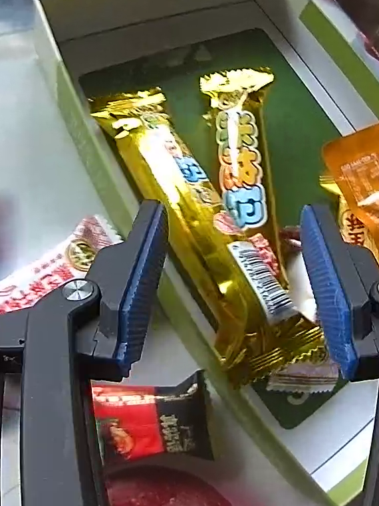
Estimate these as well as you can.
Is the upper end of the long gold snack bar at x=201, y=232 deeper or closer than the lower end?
Deeper
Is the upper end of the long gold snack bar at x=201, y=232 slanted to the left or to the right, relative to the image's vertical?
To the left
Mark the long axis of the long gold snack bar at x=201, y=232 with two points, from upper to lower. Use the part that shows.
x=120, y=85 and x=290, y=373
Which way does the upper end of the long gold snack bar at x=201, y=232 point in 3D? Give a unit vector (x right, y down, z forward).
[-0.46, -0.83, 0.32]
